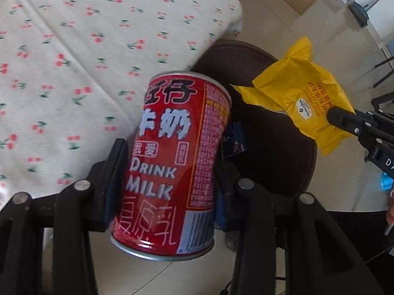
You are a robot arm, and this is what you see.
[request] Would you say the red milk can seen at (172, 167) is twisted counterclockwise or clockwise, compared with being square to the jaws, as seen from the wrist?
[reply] clockwise
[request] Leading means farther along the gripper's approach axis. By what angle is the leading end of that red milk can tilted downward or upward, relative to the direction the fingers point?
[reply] 49° upward
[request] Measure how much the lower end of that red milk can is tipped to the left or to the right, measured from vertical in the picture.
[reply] 13° to the left
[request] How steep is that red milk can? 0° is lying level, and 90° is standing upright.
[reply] 4°
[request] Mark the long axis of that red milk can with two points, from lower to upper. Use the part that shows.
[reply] (149, 259) and (191, 72)
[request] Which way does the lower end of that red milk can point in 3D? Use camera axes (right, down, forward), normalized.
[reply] x=-0.17, y=0.96, z=-0.22
